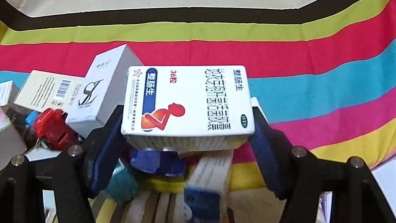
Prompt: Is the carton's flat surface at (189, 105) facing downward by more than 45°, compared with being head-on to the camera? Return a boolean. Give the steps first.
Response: Normal (right, down, forward): x=0.04, y=-0.36, z=-0.93
Result: false

